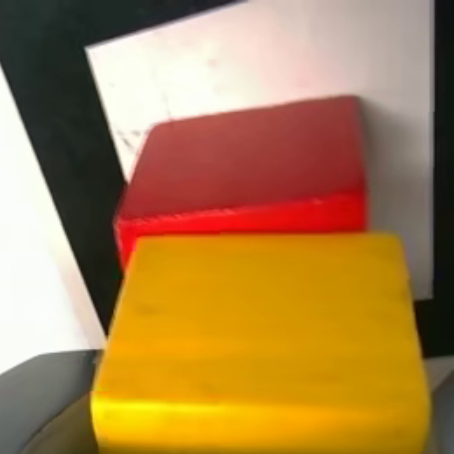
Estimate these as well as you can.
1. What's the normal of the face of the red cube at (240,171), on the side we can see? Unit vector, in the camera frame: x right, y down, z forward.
[-0.12, -0.87, -0.49]
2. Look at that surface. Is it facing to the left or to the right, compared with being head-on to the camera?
left
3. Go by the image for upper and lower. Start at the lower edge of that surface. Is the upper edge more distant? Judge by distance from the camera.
yes
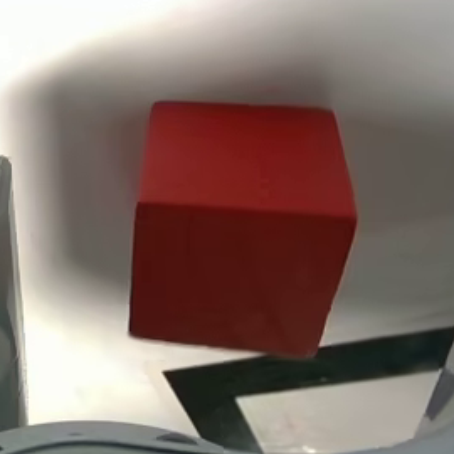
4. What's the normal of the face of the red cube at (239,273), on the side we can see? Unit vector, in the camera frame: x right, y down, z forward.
[0.02, 0.59, -0.81]
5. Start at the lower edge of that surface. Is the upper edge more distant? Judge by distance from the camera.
no
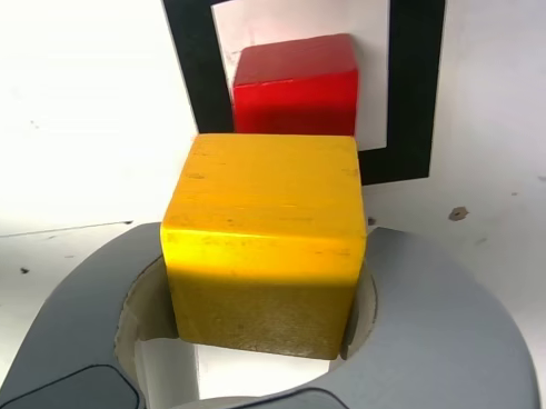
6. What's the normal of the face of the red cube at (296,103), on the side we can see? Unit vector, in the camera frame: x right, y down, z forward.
[-0.02, 0.56, -0.83]
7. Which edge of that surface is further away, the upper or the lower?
lower
